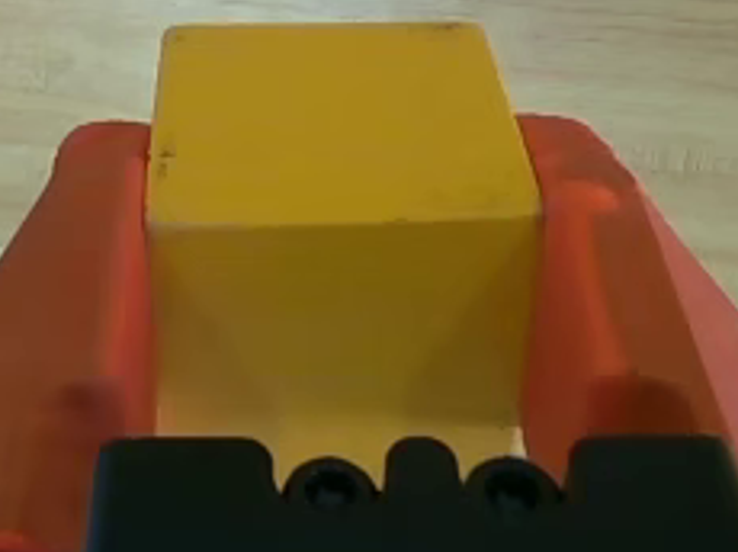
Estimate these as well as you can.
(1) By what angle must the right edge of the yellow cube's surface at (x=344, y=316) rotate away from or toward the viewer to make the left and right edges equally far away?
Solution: Turn it toward the viewer by 3°.
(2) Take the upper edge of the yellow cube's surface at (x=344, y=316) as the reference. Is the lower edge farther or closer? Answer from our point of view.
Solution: Farther.
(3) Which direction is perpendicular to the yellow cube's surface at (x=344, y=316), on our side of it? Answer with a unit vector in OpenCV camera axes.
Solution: (0.05, 0.64, -0.77)
